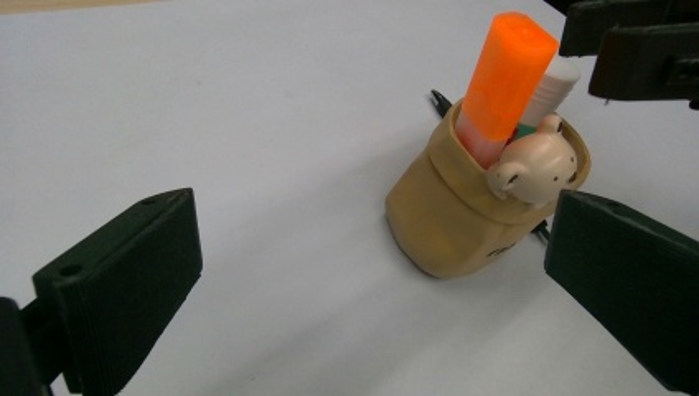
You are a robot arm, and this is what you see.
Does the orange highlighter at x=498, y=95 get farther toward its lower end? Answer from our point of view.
Yes.
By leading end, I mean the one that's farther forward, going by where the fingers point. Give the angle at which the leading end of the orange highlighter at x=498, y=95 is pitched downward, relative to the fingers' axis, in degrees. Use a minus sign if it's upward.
57
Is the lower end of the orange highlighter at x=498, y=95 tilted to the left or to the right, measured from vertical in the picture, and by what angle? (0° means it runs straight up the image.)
Left by 22 degrees.
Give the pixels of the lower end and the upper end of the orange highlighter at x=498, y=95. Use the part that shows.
x=471, y=164 and x=530, y=14
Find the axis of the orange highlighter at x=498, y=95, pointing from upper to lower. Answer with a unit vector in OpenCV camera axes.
x=-0.02, y=0.63, z=0.78
